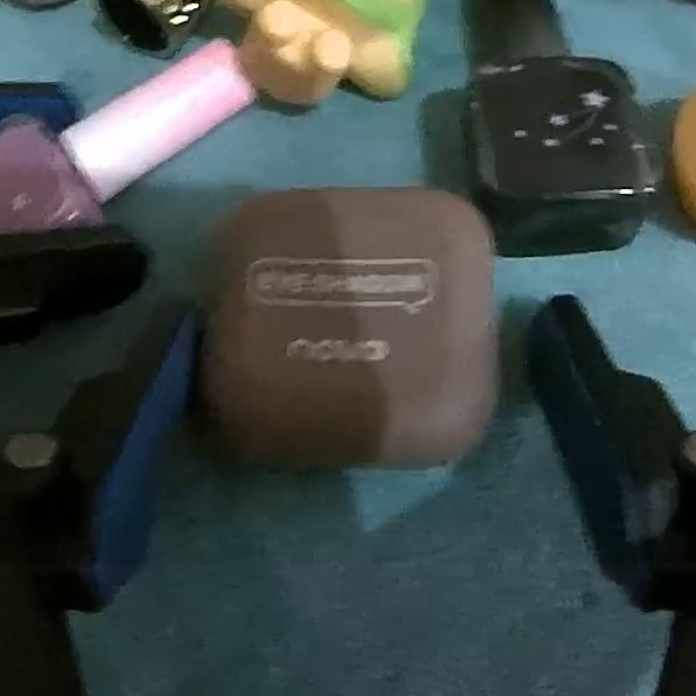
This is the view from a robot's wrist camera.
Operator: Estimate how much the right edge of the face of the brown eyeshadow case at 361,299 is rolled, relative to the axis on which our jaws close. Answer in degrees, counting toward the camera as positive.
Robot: 4
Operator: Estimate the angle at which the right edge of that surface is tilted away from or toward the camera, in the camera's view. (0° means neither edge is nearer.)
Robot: 5 deg toward
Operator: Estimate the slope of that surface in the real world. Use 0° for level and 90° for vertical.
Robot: 1 deg
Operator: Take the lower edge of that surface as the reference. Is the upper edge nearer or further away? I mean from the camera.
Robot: further away
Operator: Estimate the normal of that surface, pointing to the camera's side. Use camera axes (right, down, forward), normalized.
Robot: x=-0.09, y=-0.33, z=-0.94
